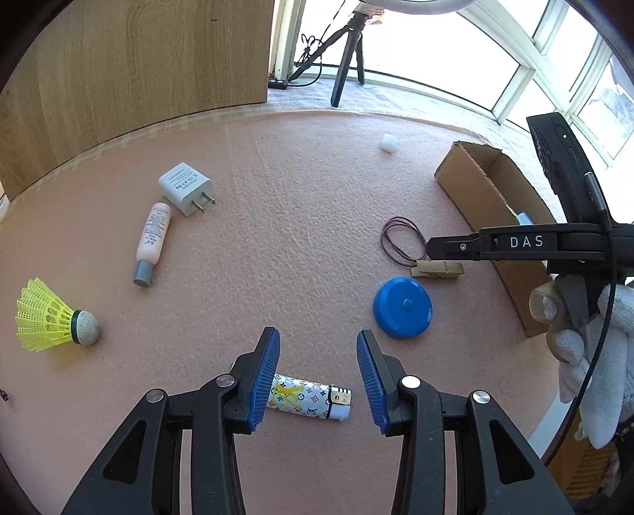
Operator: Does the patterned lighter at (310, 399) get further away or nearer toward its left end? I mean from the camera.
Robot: nearer
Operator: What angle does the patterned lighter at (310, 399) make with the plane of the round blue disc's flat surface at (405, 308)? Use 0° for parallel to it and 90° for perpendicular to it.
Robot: 1 degree
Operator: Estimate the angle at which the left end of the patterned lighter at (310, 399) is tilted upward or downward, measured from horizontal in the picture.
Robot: 9 degrees up
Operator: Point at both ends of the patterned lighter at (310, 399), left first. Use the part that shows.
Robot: (270, 391) and (350, 404)
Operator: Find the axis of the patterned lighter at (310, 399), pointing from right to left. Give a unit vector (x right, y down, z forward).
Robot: x=-0.97, y=-0.24, z=-0.07
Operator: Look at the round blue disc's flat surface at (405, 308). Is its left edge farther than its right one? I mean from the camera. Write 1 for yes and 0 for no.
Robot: 0
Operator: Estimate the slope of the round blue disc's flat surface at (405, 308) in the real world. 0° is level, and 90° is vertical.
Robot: 3 degrees
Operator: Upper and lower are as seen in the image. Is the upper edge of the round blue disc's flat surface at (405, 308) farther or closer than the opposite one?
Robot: farther
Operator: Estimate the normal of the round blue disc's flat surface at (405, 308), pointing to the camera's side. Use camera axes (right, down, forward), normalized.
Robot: x=0.15, y=-0.45, z=-0.88
